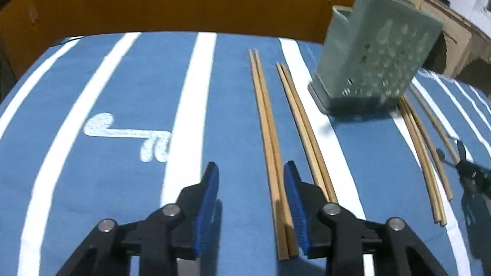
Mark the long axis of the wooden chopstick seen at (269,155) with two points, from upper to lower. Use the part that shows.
(252,49) and (284,259)
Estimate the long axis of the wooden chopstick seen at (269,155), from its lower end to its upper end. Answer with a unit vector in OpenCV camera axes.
[-0.06, -0.78, 0.62]
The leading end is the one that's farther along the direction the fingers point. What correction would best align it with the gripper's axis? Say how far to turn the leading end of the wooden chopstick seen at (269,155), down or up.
Turn it down by 30 degrees
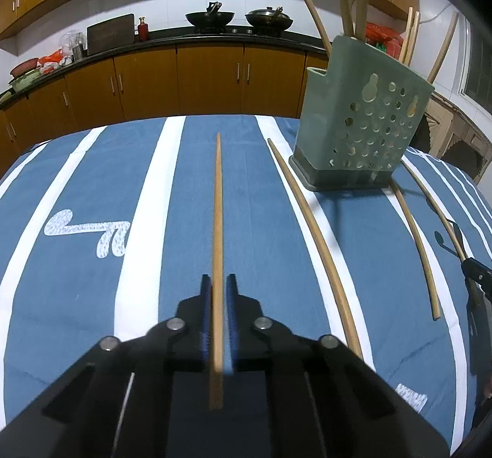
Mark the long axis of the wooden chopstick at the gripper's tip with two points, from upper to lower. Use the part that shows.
(218,132) and (217,410)
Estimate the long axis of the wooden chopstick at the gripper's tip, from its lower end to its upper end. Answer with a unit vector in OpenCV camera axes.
[-0.08, -0.77, 0.63]
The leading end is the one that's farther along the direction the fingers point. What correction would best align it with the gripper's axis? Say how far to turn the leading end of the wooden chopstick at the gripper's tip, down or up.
Turn it down by 36 degrees
